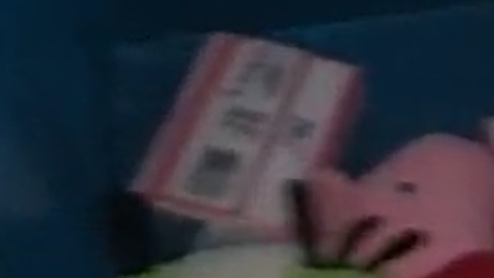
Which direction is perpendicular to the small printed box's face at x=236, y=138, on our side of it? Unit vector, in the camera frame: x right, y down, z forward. [0.01, -0.58, -0.82]
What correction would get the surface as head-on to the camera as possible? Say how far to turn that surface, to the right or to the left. 0°
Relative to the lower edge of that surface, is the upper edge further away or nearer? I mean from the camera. further away
